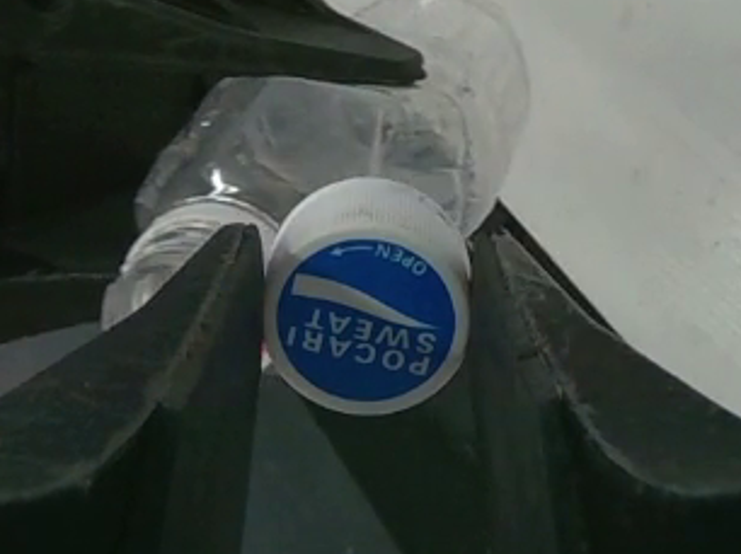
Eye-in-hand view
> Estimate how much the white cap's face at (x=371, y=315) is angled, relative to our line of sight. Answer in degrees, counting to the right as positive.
0
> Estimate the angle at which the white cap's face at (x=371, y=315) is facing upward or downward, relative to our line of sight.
Downward by 26 deg
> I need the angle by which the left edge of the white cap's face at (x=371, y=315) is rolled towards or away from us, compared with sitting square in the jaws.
Towards us by 1 deg
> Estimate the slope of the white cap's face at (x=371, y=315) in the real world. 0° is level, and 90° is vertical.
48 deg
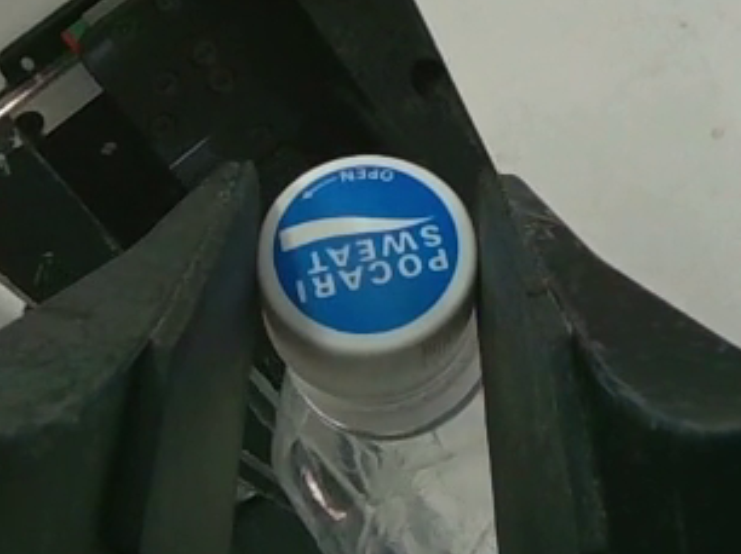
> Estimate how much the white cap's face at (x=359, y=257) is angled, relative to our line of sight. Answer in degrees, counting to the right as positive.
-4
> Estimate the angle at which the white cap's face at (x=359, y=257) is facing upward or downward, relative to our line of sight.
Upward by 13 deg
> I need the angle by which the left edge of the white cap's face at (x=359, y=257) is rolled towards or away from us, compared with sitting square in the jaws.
Away from us by 3 deg
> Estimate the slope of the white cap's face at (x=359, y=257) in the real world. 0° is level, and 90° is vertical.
28 deg
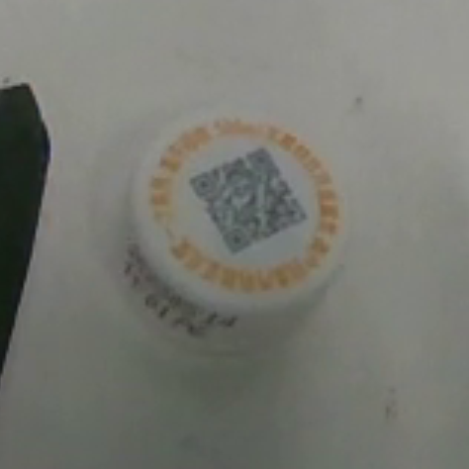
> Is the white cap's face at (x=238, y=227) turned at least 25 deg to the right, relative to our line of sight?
No
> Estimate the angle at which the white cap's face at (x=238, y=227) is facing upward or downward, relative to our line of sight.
Upward by 24 deg
